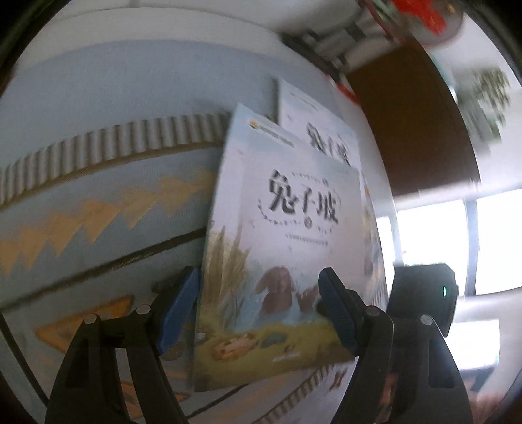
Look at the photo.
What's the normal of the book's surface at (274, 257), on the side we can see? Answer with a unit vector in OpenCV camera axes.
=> [0.56, -0.17, -0.81]
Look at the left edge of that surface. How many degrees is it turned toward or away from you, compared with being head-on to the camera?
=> 38° toward.
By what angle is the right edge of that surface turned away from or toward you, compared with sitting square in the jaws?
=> 33° away.
